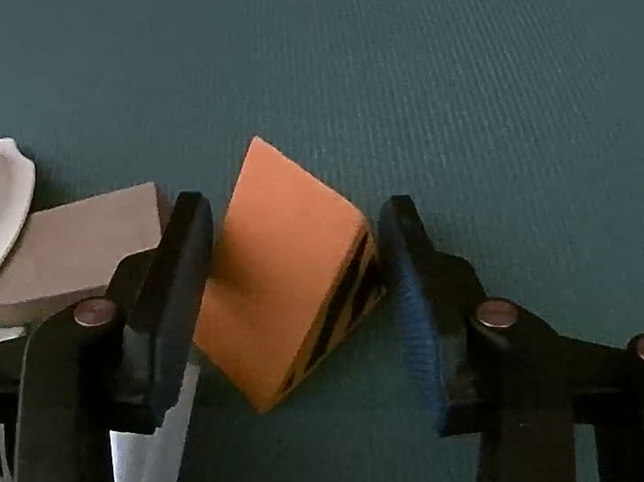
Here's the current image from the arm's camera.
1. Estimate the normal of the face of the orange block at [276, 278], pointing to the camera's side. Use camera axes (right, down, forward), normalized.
[-0.53, 0.18, -0.83]
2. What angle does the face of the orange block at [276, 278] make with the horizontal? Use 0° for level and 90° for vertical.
40 deg
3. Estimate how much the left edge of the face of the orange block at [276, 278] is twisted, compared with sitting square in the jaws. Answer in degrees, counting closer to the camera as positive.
-35
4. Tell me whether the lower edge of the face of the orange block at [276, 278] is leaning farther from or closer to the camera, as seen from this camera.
Farther from the camera
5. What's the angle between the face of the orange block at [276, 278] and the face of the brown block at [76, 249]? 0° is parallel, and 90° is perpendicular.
39 deg
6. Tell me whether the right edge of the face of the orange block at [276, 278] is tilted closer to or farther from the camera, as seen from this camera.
Closer to the camera
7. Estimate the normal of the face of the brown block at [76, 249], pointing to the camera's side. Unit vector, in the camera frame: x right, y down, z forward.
[-0.16, -0.37, -0.92]
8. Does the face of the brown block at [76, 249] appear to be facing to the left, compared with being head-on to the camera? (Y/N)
Y
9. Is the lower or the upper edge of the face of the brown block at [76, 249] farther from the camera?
The upper edge
